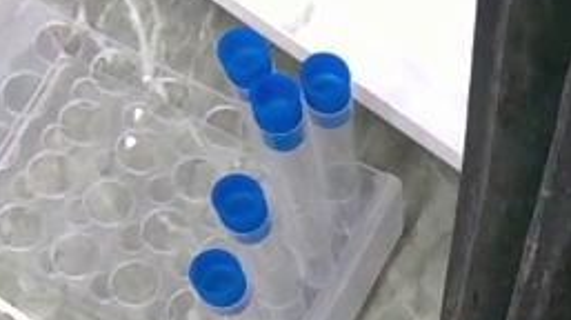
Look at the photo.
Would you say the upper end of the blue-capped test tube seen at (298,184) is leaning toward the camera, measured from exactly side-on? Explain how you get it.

Ends: upper (268,75); lower (326,286)
Axis, lower to upper (right, down, forward): (-0.15, -0.58, -0.80)
Result: yes

